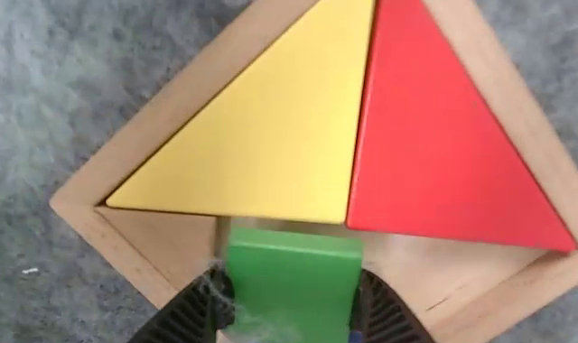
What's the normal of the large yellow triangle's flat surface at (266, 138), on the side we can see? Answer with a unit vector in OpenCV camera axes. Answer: [-0.02, 0.14, -0.99]
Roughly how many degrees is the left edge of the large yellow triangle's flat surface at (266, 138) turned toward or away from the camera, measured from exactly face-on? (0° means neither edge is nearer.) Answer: 4° away from the camera.
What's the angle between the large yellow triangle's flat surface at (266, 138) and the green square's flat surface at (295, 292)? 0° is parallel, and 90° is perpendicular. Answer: 8°.
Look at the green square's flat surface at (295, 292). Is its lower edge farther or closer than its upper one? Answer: Farther.
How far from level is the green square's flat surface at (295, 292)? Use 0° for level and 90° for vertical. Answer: 7°.
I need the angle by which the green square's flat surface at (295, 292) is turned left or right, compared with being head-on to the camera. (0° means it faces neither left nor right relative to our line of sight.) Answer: 5° left.
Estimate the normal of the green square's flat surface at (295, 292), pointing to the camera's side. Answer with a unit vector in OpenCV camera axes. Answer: [-0.10, 0.26, -0.96]
